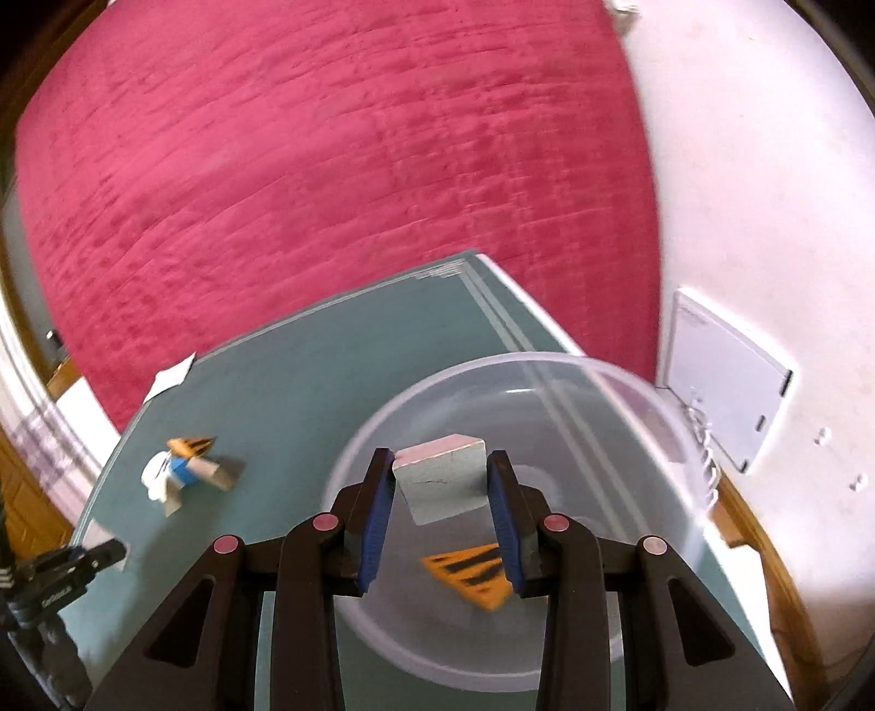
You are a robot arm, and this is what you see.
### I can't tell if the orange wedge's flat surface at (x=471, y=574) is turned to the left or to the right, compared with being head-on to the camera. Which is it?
Left

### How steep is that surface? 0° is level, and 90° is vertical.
1°

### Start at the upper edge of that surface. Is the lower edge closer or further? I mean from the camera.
Closer

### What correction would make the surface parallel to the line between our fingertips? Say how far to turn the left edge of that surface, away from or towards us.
Turn it towards us by 15°

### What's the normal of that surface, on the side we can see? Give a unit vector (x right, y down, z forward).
[-0.26, -0.80, -0.54]

